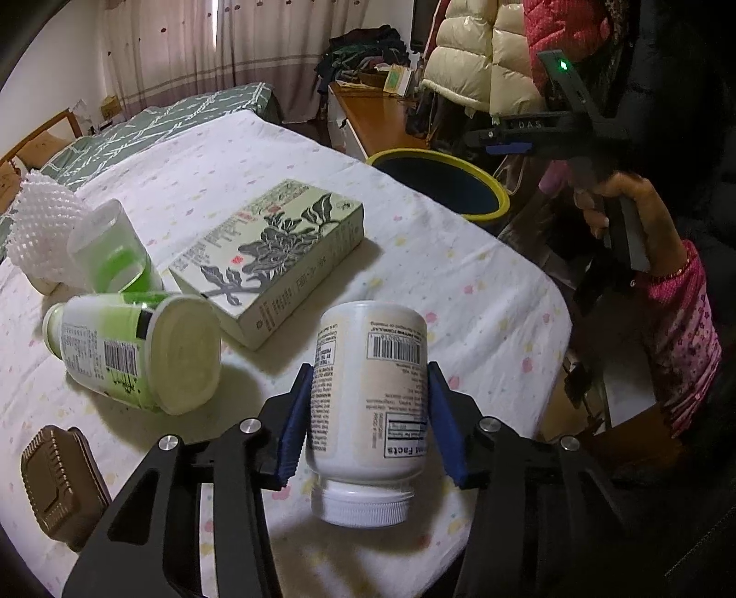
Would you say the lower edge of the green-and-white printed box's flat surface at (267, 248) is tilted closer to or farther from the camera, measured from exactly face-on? Closer
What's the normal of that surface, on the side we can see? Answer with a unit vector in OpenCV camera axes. [0.09, -0.62, -0.78]
